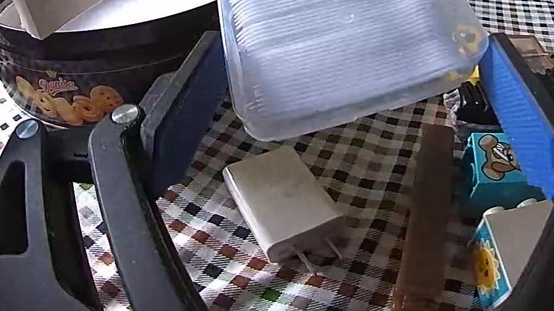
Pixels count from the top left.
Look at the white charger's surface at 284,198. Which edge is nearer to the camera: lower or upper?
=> the lower edge
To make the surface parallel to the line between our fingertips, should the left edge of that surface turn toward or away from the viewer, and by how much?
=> turn it away from the viewer by 2°
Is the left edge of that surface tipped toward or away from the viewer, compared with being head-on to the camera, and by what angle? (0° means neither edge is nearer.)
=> away from the viewer by 5°
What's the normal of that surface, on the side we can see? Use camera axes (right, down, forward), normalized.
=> (-0.08, -0.61, -0.79)
